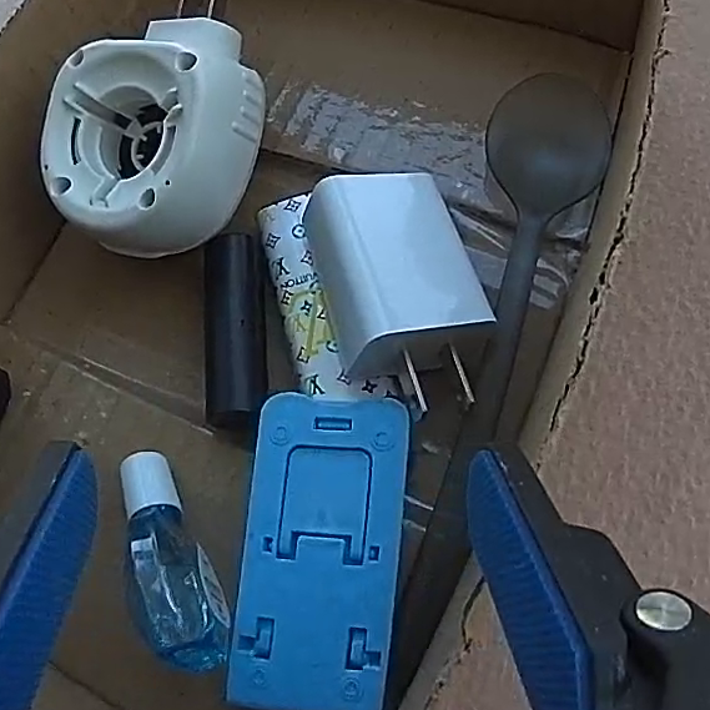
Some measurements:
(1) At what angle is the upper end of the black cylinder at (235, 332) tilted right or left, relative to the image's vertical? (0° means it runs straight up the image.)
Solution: 1° left.
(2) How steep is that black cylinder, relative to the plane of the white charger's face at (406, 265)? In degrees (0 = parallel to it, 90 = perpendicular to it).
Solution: 6°.
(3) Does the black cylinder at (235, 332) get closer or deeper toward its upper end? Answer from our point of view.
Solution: Deeper.
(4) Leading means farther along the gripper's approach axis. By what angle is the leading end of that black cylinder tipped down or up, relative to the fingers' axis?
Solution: 46° up.
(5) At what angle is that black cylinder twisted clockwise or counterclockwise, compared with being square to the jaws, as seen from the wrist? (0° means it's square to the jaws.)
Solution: 4° counterclockwise.
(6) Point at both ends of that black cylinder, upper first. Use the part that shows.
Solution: (233, 231) and (237, 433)
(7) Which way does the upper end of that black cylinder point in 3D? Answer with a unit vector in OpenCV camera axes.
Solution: x=-0.09, y=-0.92, z=0.37
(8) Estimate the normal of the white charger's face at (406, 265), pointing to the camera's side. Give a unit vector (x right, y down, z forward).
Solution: x=0.31, y=-0.47, z=-0.82
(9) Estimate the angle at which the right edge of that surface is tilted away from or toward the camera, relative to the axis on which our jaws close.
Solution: 13° away from the camera.
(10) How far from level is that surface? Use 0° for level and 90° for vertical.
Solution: 26°.
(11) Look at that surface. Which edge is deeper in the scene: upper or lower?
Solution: The upper edge.
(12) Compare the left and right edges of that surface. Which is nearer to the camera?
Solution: The left edge.
